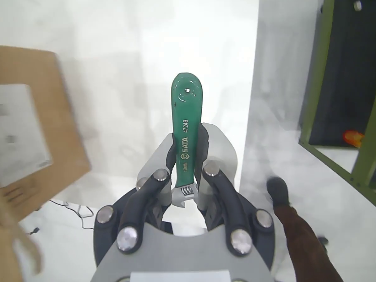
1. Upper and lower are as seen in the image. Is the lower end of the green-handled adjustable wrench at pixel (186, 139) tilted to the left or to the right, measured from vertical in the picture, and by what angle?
left by 1°
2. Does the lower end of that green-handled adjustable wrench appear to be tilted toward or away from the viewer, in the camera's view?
away
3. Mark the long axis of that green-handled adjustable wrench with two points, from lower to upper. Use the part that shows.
(185, 207) and (186, 72)
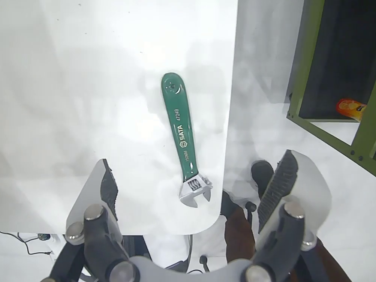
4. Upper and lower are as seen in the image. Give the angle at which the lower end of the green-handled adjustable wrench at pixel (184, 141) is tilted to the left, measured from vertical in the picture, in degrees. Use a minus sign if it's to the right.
-12
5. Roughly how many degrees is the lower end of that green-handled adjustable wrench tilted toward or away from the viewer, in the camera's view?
away by 29°
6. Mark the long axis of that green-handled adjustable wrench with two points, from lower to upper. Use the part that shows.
(197, 206) and (170, 72)
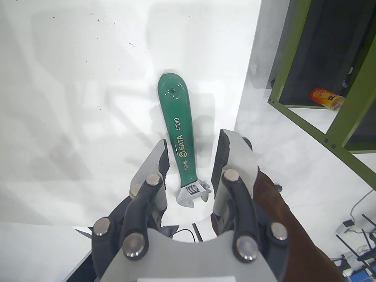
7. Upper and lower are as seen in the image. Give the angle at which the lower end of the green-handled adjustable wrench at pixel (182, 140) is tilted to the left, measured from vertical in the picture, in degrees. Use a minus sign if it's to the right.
-12
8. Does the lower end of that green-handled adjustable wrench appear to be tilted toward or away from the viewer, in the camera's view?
away
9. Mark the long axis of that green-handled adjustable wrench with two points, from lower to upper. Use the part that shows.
(196, 206) and (168, 73)
